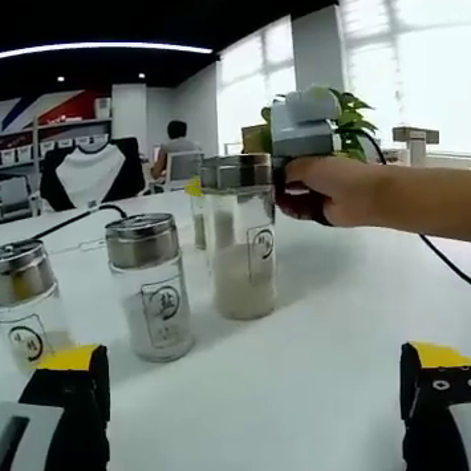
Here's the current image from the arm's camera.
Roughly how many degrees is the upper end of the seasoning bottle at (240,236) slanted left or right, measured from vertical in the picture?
3 degrees left
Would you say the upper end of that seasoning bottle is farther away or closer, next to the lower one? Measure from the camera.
Closer
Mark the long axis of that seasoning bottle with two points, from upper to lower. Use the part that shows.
(237,154) and (244,318)
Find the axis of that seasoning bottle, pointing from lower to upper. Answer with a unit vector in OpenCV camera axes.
[-0.05, -0.98, -0.19]
